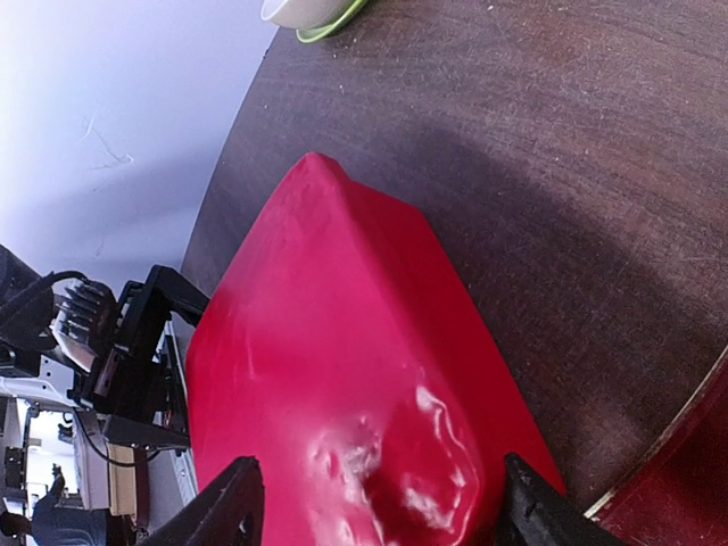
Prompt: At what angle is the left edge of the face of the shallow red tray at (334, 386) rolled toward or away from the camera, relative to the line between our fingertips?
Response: 44 deg away

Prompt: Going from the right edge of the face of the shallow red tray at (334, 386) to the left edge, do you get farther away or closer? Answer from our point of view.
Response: Farther away

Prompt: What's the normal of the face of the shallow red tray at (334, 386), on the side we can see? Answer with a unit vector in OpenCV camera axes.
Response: x=-0.72, y=-0.26, z=-0.65

